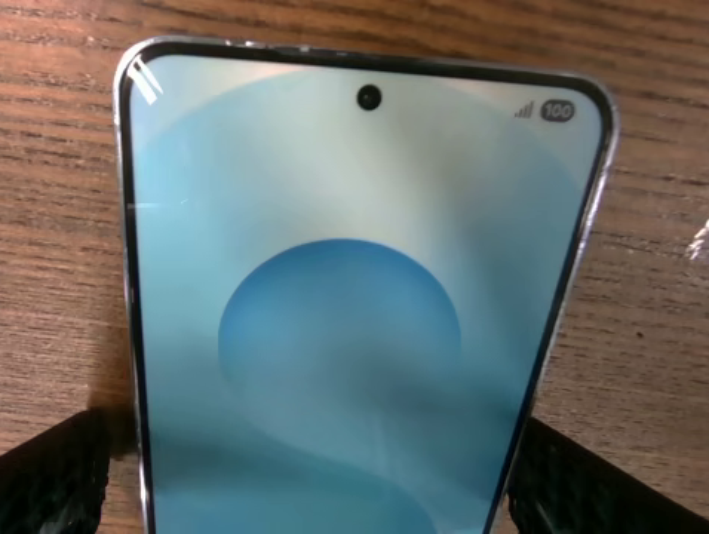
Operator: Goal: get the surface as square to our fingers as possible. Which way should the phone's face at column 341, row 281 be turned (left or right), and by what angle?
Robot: turn it 2 degrees left
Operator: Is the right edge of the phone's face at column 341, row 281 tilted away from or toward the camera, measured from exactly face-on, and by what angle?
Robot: 6 degrees away
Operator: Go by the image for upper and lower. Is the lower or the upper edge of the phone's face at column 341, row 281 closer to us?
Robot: upper
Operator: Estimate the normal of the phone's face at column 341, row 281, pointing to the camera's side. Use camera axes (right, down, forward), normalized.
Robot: x=0.12, y=0.33, z=-0.94
